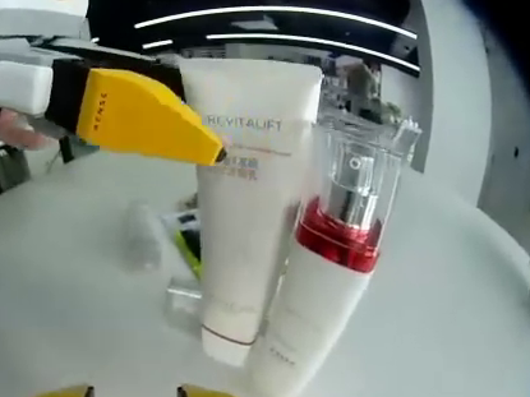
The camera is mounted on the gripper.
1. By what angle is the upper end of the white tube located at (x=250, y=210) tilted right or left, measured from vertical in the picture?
right by 9 deg
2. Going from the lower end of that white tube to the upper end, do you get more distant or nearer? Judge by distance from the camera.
nearer
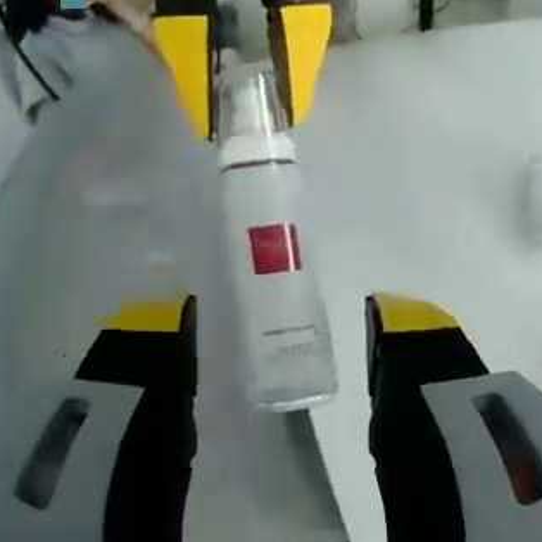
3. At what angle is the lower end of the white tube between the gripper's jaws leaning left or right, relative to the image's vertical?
right by 9 deg
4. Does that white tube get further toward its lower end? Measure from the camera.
no
